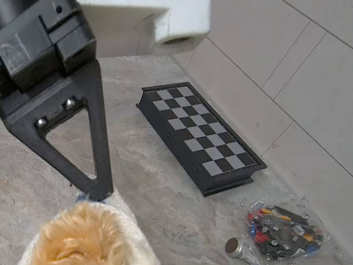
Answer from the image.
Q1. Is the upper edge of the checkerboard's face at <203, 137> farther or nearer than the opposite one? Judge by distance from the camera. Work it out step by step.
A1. Normal (right, down, forward): [0.39, -0.74, -0.55]
Result: farther

